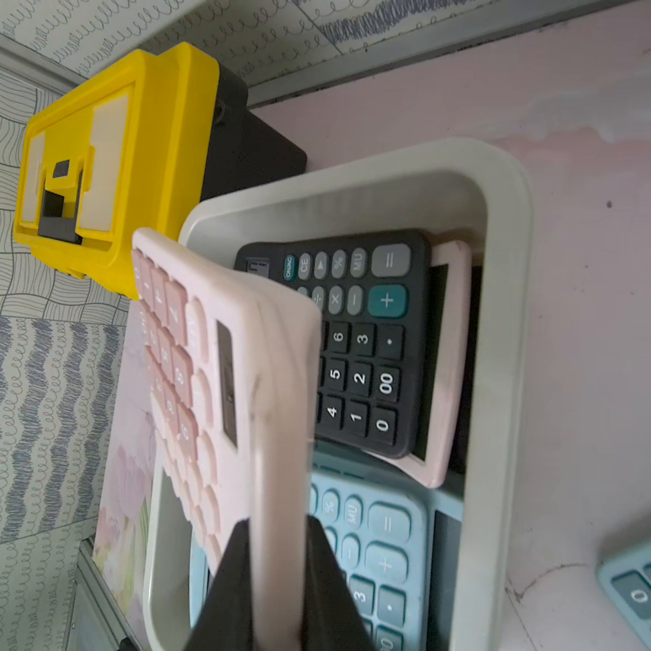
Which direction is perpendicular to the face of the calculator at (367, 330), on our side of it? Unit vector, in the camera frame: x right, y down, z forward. x=-0.57, y=-0.08, z=-0.82
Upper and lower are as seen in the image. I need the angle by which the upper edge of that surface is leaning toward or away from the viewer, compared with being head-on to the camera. away by 5°
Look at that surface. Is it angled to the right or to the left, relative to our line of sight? left
